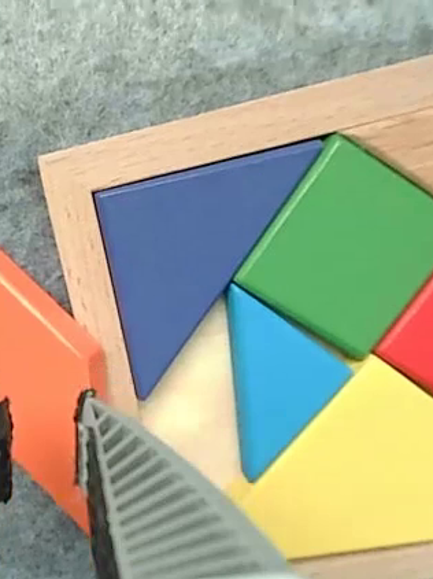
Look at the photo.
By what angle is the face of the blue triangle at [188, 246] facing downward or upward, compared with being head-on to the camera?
Downward by 8 degrees
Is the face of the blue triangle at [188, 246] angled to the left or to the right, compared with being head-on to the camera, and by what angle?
To the right by 11 degrees
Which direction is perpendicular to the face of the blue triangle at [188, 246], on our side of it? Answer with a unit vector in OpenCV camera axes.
(0.23, 0.20, -0.95)
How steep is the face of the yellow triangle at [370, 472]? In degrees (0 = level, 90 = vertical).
2 degrees
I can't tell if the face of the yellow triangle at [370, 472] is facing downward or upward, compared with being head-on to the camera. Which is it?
Downward
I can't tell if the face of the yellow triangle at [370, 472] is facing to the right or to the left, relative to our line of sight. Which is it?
To the right
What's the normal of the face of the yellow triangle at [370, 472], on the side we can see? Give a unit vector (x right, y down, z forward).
(0.22, 0.21, -0.95)
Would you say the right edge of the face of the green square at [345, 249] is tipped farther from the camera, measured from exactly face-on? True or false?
True
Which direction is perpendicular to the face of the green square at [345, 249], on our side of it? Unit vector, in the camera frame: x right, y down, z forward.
(0.23, 0.19, -0.96)
